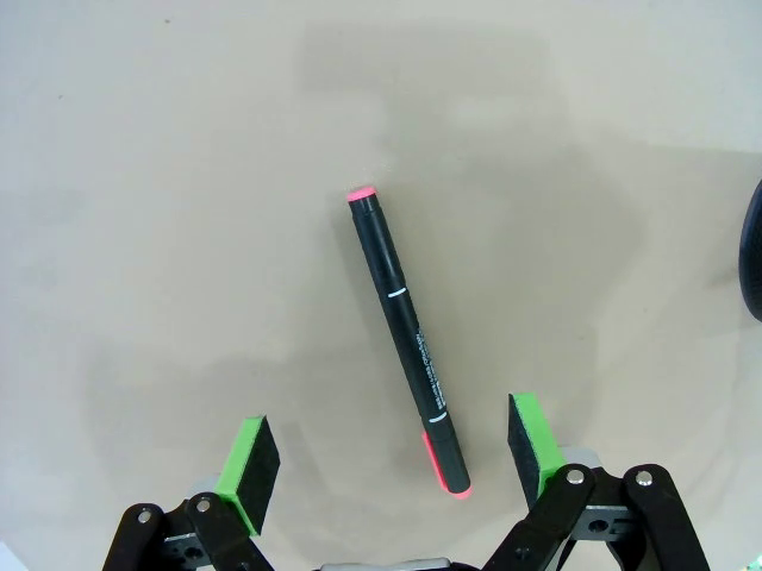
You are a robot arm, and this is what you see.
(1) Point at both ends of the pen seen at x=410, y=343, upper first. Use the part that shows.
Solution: x=359, y=188 and x=460, y=499
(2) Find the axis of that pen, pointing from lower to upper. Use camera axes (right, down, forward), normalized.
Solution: [-0.30, -0.90, -0.31]
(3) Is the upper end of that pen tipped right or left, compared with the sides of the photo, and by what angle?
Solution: left by 18°
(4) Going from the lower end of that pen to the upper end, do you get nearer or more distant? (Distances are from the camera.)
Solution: nearer
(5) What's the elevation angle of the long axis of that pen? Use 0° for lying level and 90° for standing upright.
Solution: 0°
